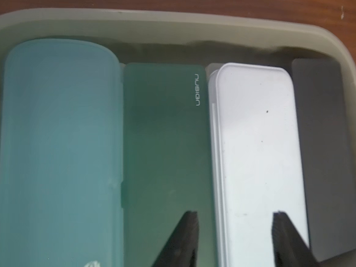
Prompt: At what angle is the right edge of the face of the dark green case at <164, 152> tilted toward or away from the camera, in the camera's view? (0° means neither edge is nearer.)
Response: 0°.

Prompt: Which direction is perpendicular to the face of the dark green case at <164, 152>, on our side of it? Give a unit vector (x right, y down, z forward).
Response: (0.05, 0.01, -1.00)

